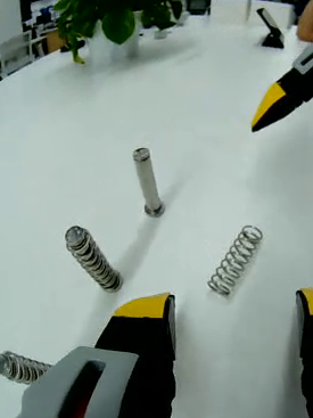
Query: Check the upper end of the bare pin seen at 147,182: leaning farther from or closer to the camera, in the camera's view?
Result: closer
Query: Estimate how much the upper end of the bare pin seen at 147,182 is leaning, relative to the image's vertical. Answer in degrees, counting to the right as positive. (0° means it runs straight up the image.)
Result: -13
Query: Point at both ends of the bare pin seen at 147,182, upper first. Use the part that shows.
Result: 140,148 and 156,216
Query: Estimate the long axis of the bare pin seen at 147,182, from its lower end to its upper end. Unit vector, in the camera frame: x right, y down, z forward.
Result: x=-0.15, y=-0.63, z=-0.76
